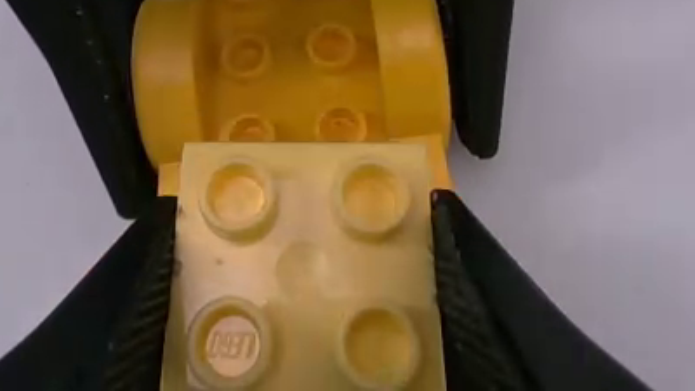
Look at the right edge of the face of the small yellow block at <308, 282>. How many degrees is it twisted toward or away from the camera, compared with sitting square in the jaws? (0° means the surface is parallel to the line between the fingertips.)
1° away from the camera.
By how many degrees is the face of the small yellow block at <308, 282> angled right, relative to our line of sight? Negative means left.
1
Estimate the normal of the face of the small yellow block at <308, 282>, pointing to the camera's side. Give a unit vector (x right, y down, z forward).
x=0.07, y=-0.16, z=-0.98
